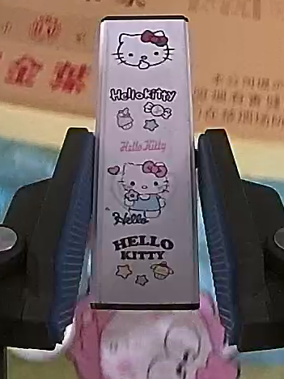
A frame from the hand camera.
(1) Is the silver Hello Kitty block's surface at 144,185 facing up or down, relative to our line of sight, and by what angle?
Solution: up by 16 degrees
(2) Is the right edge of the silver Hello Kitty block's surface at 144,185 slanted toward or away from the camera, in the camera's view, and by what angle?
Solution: toward by 2 degrees
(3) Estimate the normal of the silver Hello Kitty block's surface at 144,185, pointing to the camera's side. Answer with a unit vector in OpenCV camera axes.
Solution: (-0.04, -0.26, -0.96)
